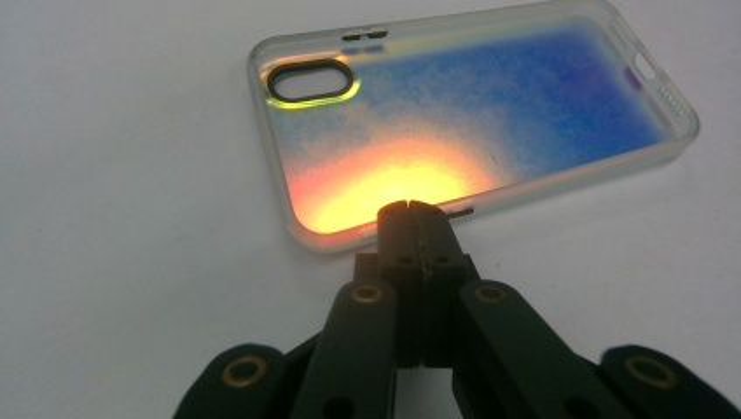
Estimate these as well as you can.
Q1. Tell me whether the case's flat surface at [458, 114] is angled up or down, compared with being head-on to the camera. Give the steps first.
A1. Normal (right, down, forward): x=0.09, y=-0.35, z=-0.93
Result: Up

